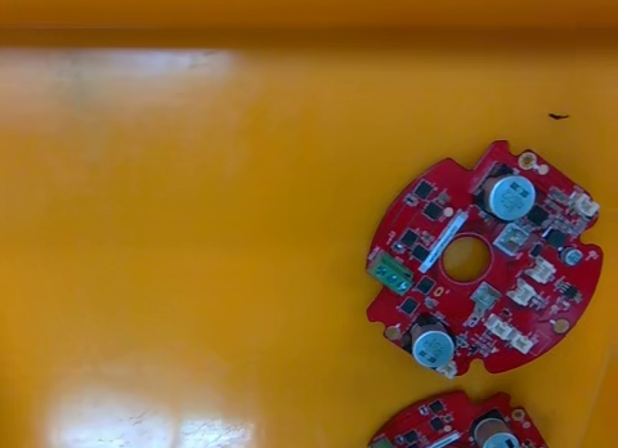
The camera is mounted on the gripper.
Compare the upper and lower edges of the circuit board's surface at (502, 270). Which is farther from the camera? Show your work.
Normal (right, down, forward): x=-0.07, y=0.14, z=-0.99
Result: the lower edge

